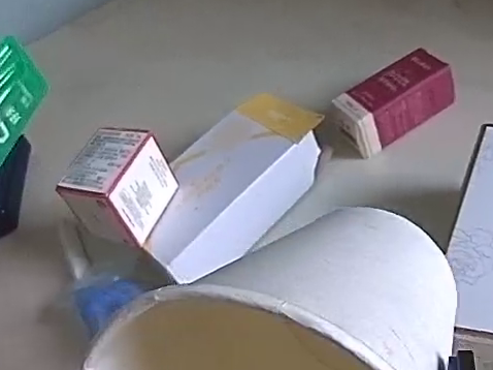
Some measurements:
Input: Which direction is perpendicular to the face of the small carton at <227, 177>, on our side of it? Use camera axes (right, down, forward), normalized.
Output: x=-0.34, y=-0.66, z=-0.67
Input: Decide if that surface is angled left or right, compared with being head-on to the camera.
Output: Left.
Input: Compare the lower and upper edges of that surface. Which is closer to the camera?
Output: The lower edge.
